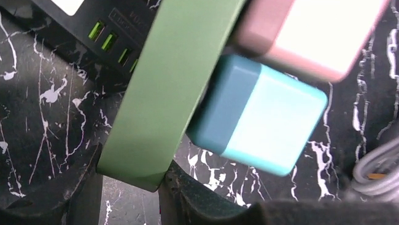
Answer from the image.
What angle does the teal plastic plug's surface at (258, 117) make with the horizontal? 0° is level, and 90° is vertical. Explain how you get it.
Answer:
Normal (right, down, forward): x=0.27, y=0.16, z=-0.95
Up: x=0.51, y=0.07, z=-0.86
Result: 16 degrees
